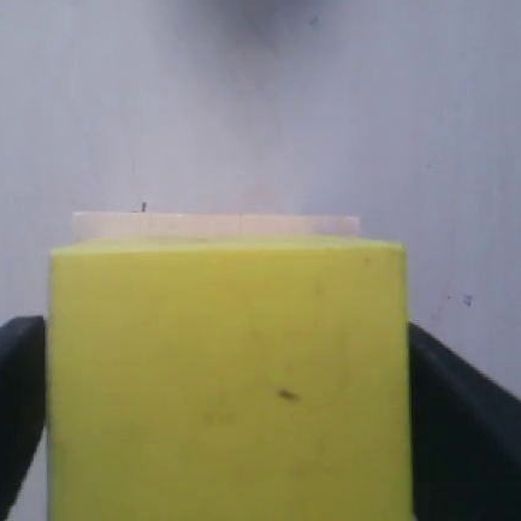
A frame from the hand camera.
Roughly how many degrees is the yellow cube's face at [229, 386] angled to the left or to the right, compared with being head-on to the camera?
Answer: 5° right
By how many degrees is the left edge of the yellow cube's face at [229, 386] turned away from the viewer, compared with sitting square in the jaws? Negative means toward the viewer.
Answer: -3
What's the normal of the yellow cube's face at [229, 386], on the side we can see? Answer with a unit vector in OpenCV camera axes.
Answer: x=0.14, y=0.07, z=-0.99
